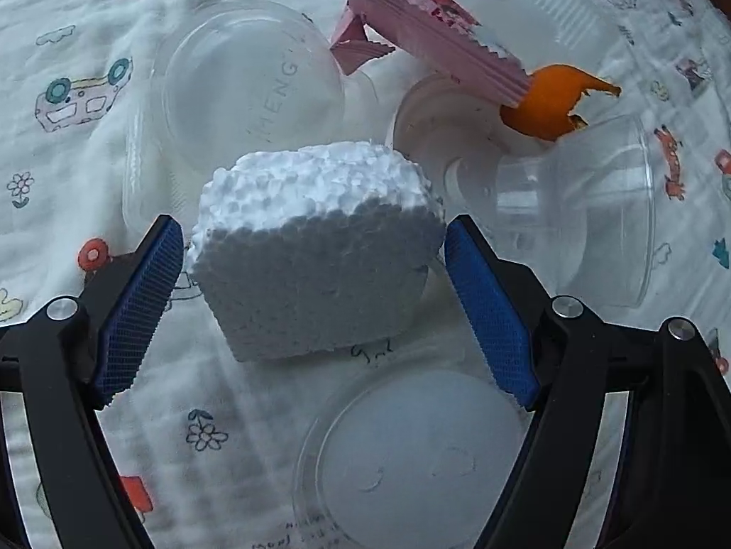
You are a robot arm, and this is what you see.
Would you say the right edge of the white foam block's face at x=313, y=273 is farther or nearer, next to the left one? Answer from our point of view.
Farther
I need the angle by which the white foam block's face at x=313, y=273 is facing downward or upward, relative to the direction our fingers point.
Downward by 14 deg
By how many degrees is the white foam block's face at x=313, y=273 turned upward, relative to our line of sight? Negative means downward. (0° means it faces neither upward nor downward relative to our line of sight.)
-51
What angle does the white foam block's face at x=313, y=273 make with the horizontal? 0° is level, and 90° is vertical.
61 deg
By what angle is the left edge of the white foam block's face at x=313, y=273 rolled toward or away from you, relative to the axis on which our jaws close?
Toward me by 11 deg
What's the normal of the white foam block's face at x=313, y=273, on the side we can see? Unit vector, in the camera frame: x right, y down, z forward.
[0.30, 0.76, -0.58]
